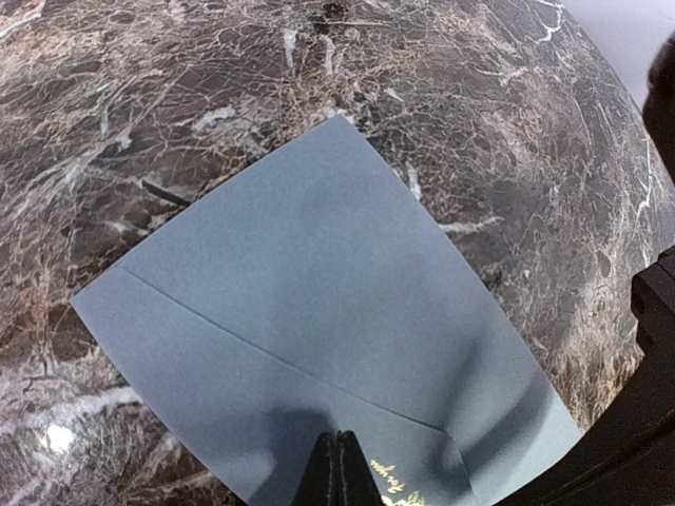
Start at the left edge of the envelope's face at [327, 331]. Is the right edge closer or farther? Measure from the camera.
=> Farther
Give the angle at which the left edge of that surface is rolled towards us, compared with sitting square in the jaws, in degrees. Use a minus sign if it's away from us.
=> 20
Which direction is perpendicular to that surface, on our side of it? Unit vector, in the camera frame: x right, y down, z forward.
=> (0.35, -0.25, -0.90)
